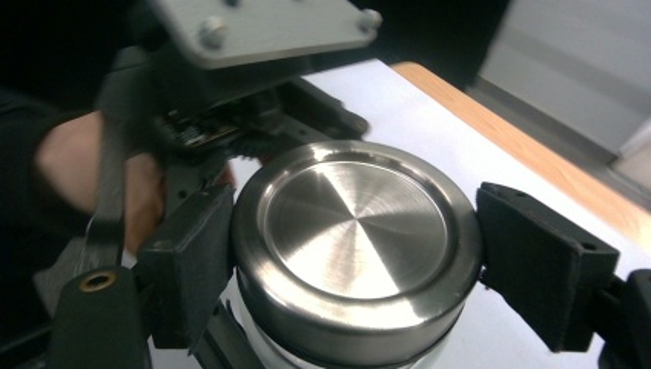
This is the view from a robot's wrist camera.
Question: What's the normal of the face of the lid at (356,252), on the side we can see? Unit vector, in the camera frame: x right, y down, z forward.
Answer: (0.07, -0.65, -0.76)

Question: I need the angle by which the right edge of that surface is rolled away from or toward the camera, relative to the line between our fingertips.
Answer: away by 3°

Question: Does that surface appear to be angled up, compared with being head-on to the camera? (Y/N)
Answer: Y

